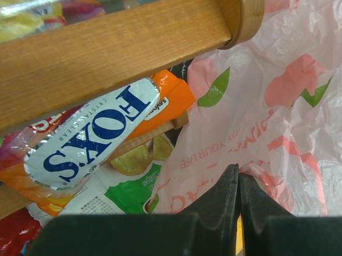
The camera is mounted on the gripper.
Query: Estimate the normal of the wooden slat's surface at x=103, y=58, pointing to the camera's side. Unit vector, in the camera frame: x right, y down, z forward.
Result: x=0.22, y=-0.05, z=-0.97
